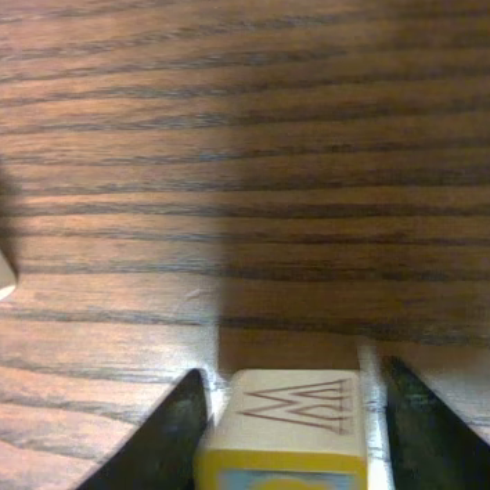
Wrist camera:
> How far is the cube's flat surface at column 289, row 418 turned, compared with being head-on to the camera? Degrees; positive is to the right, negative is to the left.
0
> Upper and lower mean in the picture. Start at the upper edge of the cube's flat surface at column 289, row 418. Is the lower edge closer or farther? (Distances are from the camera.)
closer
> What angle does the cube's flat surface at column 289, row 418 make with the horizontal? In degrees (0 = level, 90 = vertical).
88 degrees
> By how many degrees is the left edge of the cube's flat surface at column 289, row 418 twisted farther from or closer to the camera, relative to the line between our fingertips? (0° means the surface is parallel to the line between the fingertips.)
farther from the camera by 1 degree
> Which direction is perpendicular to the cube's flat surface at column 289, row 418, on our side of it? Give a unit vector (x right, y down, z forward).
(-0.02, -0.98, -0.20)
